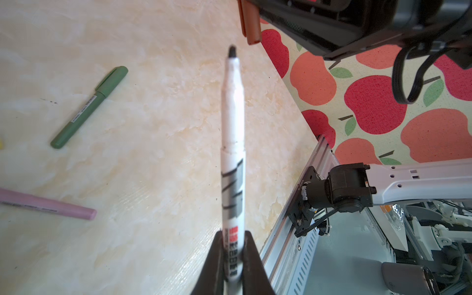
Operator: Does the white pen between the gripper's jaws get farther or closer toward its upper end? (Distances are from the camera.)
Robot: Closer
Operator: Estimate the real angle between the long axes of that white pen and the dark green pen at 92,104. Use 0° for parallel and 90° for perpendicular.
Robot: 50 degrees
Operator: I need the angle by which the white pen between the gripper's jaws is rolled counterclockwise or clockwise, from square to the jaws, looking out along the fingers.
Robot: 0 degrees
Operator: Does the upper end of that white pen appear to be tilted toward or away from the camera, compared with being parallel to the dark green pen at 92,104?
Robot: Toward
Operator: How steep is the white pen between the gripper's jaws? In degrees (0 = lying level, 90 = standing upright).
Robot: 32 degrees
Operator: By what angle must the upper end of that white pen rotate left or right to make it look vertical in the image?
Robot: 0 degrees
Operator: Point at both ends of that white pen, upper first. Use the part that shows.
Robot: 232,45 and 233,293
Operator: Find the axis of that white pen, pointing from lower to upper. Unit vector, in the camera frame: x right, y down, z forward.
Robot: (0.00, -0.95, -0.30)
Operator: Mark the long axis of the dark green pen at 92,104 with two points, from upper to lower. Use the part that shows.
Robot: 124,66 and 54,148
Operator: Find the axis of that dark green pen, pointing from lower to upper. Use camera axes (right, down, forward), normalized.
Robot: (0.18, -0.84, 0.52)
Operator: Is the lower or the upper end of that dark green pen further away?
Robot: Upper
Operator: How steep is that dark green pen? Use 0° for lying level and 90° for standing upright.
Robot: 1 degree
